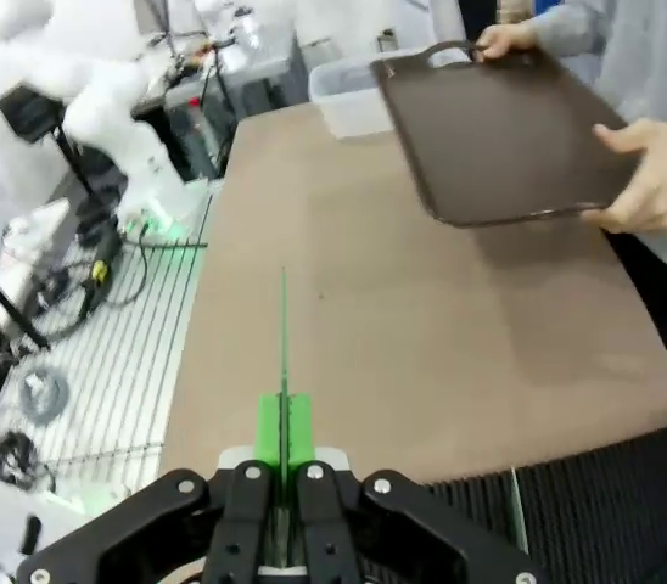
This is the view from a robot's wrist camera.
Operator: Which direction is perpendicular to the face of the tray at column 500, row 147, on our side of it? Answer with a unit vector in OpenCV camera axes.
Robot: x=-0.19, y=-0.62, z=-0.76
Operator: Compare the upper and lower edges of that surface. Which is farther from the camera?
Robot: Upper.
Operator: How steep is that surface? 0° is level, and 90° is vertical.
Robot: 3 degrees.
